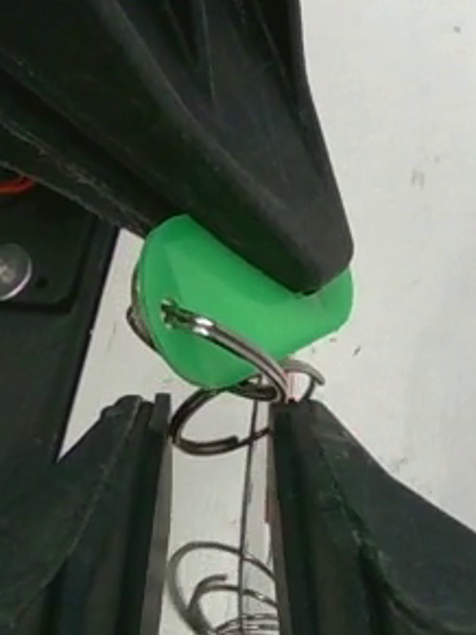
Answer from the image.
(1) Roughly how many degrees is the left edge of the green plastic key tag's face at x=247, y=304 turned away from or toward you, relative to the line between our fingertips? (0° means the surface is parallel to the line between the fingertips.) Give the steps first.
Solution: Normal (right, down, forward): [0.75, -0.24, -0.62]
Line between the fingertips: [1.00, 0.00, 0.01]
Result: toward by 48 degrees
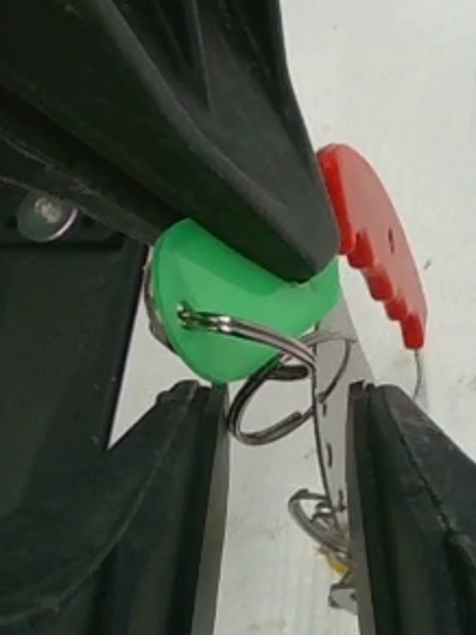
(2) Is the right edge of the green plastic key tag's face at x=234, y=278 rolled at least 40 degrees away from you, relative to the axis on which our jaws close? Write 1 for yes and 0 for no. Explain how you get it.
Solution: Normal (right, down, forward): [0.77, -0.24, -0.59]
Line between the fingertips: [1.00, 0.00, -0.06]
Result: 1
